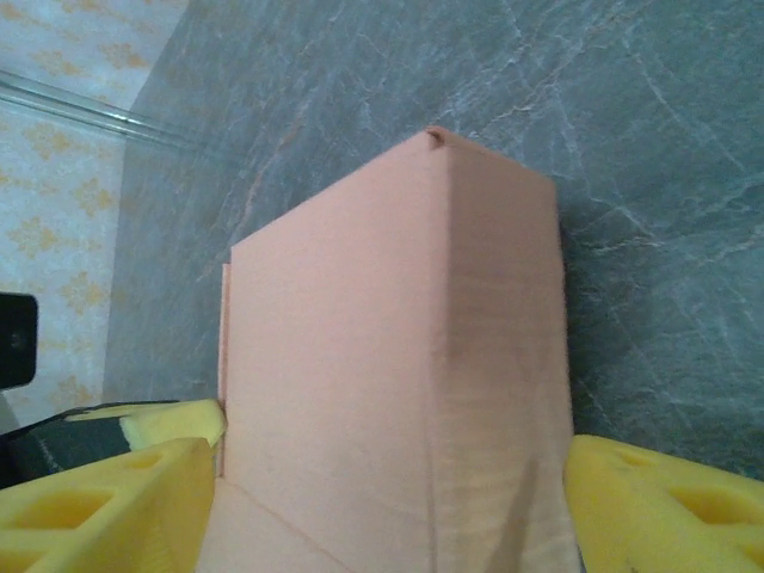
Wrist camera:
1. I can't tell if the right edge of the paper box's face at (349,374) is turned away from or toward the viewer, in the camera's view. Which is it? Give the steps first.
Normal (right, down, forward): x=-0.82, y=-0.07, z=-0.56
Result: toward the viewer
